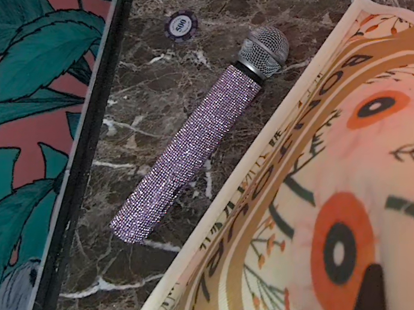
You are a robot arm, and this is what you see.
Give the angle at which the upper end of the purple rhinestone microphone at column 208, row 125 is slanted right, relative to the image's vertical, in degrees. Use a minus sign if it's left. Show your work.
Ends: upper column 279, row 31; lower column 122, row 239
Result: 37
